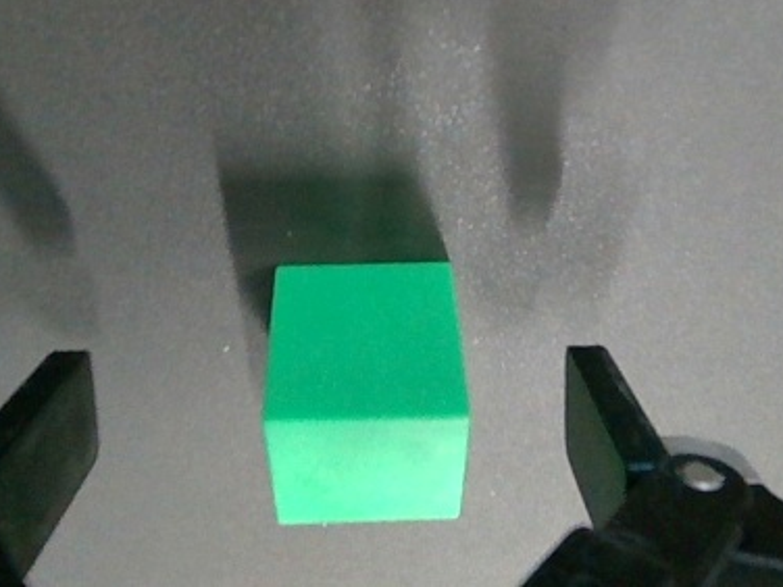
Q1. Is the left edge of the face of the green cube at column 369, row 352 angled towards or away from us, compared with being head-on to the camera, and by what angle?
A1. Away by 2°.

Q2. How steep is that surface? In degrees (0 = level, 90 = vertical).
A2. 87°.

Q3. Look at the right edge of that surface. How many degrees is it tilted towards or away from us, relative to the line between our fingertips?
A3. 0°.

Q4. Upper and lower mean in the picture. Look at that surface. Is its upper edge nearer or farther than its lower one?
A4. Farther.

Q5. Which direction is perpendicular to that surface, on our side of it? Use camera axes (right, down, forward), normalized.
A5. [-0.01, -0.60, -0.80]

